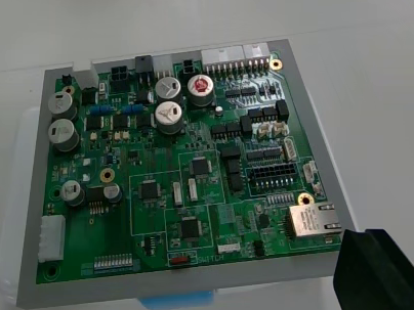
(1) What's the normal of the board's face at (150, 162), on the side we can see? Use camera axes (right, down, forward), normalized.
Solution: [-0.02, -0.38, -0.93]
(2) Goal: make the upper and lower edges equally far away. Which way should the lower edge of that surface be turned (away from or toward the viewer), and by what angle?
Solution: Turn it 22° away from the viewer
